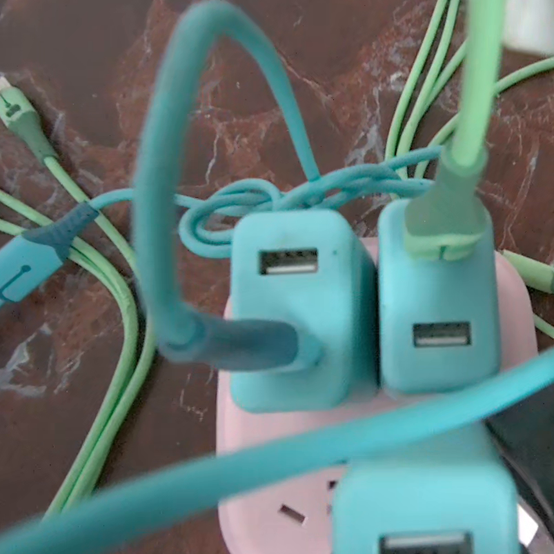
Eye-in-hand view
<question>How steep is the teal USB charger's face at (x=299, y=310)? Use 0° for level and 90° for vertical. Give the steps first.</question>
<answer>Normal (right, down, forward): [-0.30, -0.21, -0.93]
Up: [-0.27, -0.22, -0.94]
Result: 2°</answer>
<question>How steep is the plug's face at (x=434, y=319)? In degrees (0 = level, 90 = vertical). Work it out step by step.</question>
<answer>Normal (right, down, forward): [-0.23, -0.19, -0.95]
Up: [-0.27, -0.22, -0.94]
Result: 3°</answer>
